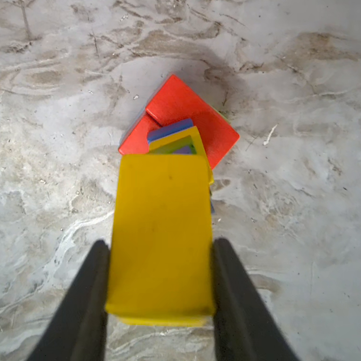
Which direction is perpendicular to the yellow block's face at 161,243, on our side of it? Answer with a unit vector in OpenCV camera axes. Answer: [0.04, -0.37, -0.93]
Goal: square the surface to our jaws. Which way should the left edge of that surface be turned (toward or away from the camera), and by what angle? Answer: Turn it toward the camera by 1 degree
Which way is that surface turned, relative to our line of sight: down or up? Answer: Up
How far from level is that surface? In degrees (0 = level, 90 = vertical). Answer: 44 degrees
